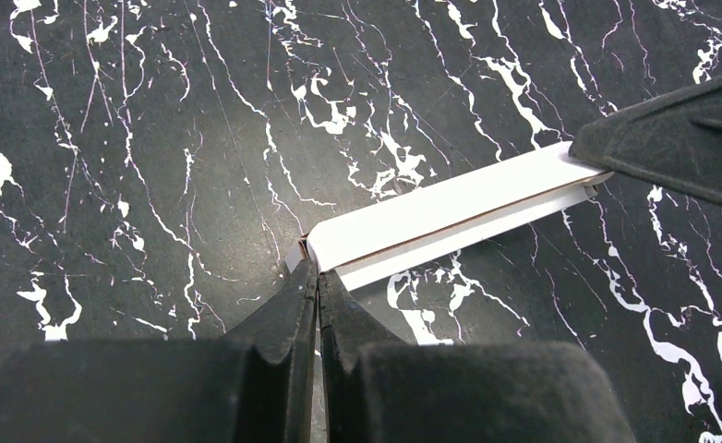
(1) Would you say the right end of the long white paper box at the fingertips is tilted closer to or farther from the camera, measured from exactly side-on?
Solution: Farther.
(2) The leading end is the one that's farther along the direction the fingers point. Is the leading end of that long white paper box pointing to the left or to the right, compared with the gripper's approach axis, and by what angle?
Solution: 70 degrees right.
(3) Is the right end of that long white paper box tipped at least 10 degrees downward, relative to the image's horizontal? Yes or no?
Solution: No.
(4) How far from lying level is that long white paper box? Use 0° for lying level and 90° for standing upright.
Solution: 3 degrees.
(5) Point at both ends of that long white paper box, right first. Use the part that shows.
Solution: (607, 161) and (289, 273)
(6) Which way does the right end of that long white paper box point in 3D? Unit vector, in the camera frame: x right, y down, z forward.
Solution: (0.92, -0.31, 0.24)
